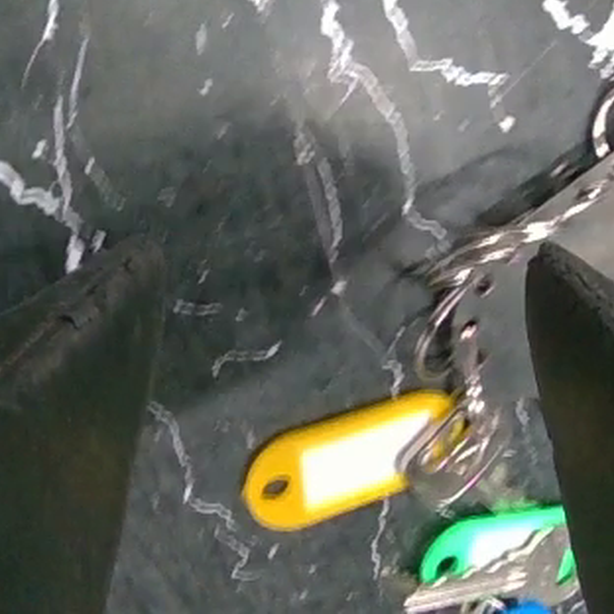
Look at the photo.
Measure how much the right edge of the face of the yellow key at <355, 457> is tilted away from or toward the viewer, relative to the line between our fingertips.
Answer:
25 degrees away
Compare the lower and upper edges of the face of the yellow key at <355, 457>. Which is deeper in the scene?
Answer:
lower
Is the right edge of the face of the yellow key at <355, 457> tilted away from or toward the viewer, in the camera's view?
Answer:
away
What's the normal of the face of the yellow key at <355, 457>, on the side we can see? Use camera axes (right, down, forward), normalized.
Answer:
(0.37, 0.32, -0.87)
